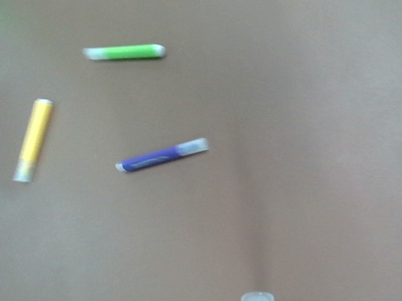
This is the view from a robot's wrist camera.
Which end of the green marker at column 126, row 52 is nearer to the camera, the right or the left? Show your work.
Ends: right column 165, row 50; left column 84, row 54
Axis, left to right (right, down, forward): [0.83, 0.04, -0.55]
Result: The right end.

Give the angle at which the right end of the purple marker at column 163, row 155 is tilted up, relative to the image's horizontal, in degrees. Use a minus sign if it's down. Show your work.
Ends: right column 207, row 143; left column 117, row 168
Result: 16

